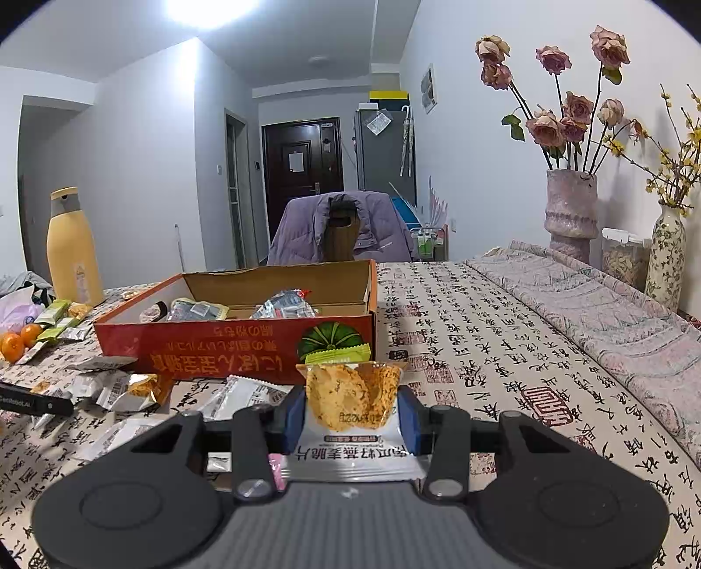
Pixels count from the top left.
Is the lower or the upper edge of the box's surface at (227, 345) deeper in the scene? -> lower
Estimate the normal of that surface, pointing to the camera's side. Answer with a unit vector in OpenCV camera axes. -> [-0.05, 0.34, -0.94]
